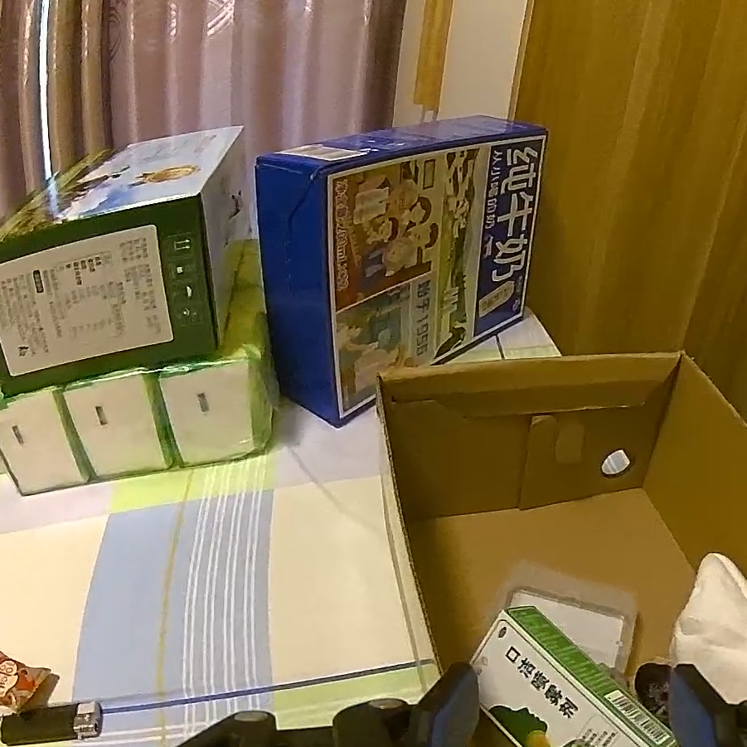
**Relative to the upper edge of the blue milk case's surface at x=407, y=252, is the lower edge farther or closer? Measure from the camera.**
Farther

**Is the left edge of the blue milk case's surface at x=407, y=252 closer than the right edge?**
Yes

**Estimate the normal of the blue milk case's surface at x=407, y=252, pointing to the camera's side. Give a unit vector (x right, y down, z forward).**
(0.69, 0.34, -0.64)

